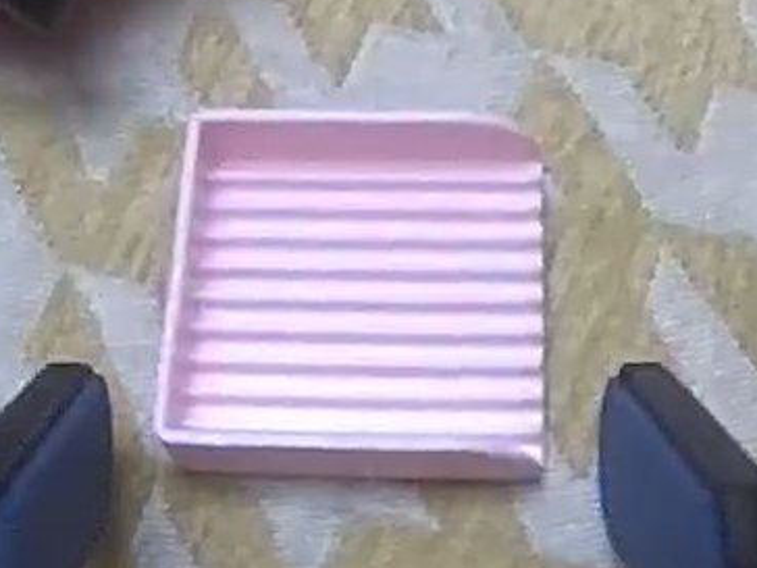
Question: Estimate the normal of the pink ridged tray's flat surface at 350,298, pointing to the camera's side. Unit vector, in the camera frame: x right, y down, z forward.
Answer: [0.00, -0.44, -0.90]

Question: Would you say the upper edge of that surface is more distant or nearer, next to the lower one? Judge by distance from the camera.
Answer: More distant

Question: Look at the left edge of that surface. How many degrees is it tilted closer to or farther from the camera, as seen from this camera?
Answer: Farther from the camera by 1 deg

